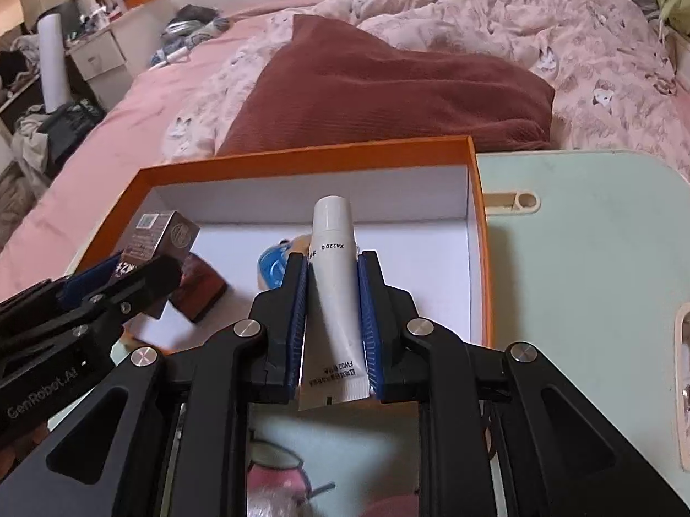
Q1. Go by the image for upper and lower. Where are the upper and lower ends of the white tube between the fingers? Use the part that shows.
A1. (333, 196) and (333, 409)

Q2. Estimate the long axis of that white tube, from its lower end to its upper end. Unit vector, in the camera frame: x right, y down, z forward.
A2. x=-0.02, y=-0.86, z=0.50

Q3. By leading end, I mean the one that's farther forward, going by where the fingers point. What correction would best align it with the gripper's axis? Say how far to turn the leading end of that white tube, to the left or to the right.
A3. 0°

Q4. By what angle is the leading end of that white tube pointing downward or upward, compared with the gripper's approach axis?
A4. upward by 31°

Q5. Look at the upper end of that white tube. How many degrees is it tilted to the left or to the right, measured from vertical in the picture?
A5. 0°

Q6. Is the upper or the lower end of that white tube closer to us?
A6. the lower end

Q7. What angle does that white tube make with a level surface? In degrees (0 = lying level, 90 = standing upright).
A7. 3°

